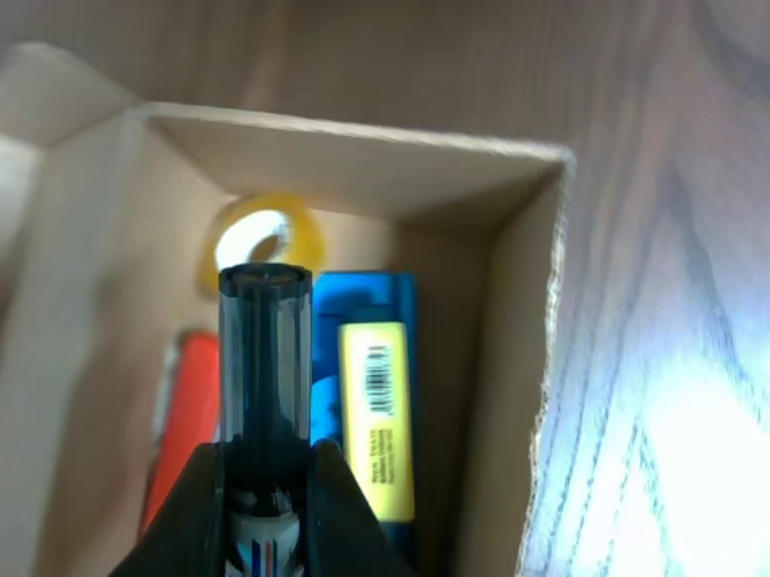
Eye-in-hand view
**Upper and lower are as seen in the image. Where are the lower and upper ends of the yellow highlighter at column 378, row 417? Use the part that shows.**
column 388, row 521 and column 368, row 321

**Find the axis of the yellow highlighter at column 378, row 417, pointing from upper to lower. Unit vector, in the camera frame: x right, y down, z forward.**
x=0.10, y=0.98, z=-0.15

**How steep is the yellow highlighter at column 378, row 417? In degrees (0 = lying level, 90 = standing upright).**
2°

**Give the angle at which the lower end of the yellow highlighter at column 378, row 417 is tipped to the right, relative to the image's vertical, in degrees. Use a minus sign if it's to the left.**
6

